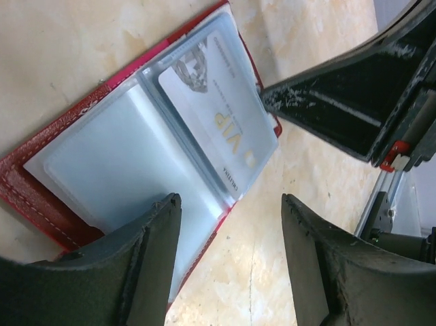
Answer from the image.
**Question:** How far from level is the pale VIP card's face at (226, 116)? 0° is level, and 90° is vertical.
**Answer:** 0°

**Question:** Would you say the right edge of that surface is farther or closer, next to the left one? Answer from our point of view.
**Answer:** Farther

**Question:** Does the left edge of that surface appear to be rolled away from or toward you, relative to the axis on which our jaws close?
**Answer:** Toward

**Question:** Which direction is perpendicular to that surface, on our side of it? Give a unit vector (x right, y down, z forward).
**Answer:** (0.71, 0.00, -0.70)

